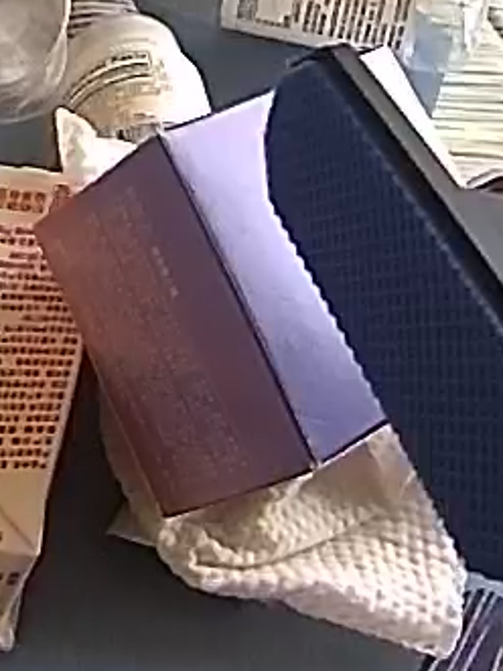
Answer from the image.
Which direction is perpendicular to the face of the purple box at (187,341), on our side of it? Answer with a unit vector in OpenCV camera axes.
(-0.66, 0.34, -0.67)
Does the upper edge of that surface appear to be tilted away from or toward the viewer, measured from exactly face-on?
toward
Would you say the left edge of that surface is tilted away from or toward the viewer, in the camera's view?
away
